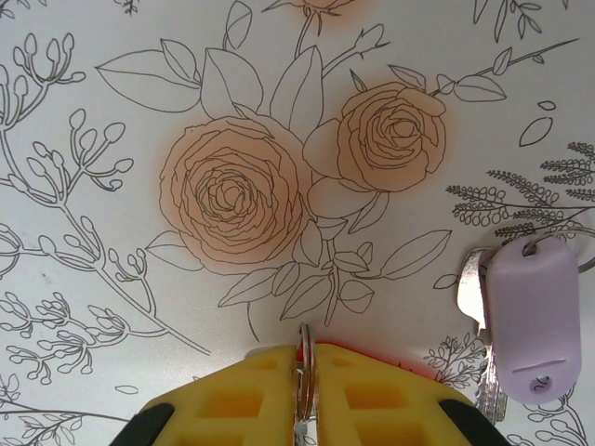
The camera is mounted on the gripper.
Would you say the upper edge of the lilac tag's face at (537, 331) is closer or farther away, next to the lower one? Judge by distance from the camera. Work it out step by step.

Normal (right, down, forward): (-0.02, 0.29, -0.96)
Result: closer

